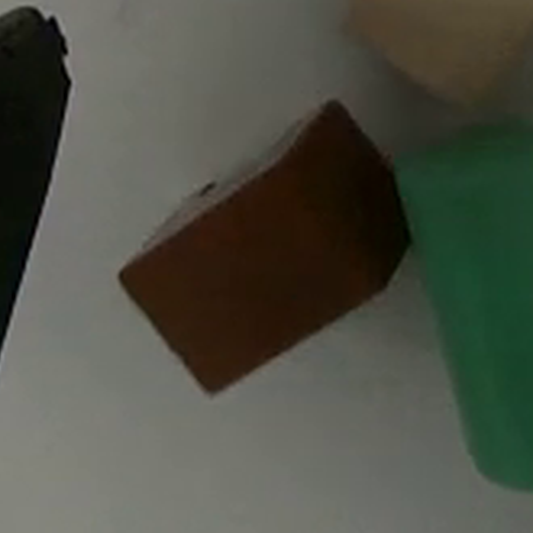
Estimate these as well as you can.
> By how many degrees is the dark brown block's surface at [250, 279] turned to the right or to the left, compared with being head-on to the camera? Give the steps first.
Normal (right, down, forward): (-0.36, 0.47, -0.81)
Result: 25° to the left
